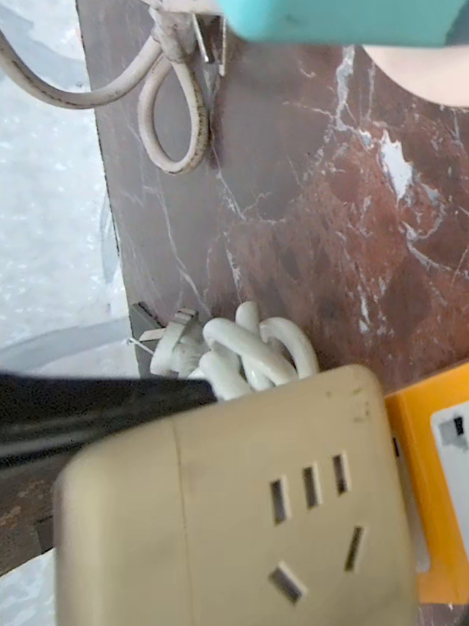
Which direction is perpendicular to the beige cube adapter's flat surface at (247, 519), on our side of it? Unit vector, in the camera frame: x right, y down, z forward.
x=0.18, y=-0.19, z=-0.97
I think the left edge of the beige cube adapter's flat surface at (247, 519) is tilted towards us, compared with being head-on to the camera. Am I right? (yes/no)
yes
